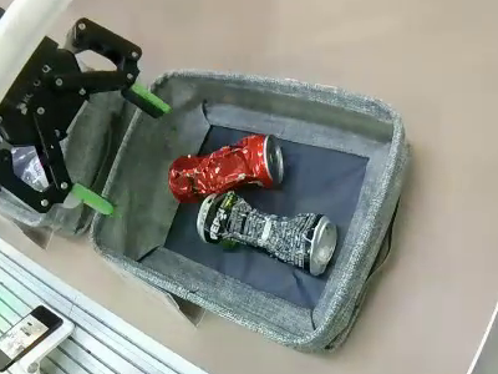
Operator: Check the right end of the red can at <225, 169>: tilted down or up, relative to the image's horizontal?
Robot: up
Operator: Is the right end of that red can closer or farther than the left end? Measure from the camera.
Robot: closer
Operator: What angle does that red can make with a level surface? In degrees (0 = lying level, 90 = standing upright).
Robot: 5°
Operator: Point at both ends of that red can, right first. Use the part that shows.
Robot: <282, 153> and <169, 186>
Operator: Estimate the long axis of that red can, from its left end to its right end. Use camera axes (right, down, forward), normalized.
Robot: [0.87, -0.23, -0.43]
